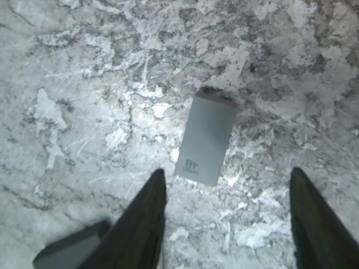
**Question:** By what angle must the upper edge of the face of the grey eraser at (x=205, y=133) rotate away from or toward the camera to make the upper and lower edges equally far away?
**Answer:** Turn it 14 degrees away from the camera

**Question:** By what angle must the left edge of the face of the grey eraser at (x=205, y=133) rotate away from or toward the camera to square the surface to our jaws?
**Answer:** Turn it 3 degrees away from the camera

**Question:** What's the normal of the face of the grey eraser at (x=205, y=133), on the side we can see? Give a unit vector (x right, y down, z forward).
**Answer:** [-0.15, 0.24, -0.96]

